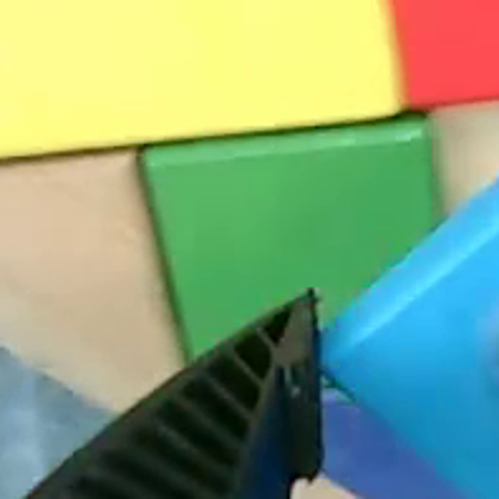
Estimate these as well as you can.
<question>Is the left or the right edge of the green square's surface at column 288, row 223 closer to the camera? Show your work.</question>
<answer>Normal (right, down, forward): (-0.17, 0.47, -0.86)
Result: the right edge</answer>
